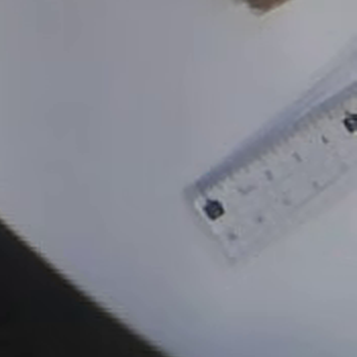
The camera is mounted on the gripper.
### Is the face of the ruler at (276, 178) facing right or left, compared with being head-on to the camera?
Right

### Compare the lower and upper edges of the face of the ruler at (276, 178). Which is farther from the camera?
The lower edge

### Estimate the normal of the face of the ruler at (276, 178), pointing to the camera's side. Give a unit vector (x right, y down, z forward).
x=0.53, y=0.23, z=-0.82

